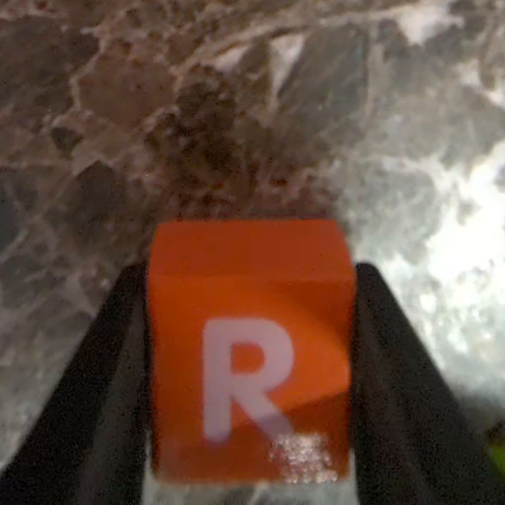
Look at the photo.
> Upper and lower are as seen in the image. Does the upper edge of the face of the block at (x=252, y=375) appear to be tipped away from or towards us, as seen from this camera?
Towards
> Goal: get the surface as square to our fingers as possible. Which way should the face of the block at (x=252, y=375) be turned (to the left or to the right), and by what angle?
Turn it left by 1°
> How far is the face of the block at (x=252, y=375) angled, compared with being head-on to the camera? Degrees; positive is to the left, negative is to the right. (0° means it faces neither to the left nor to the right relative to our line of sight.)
-1
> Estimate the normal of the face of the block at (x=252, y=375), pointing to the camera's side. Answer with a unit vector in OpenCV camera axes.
(0.02, 0.49, -0.87)
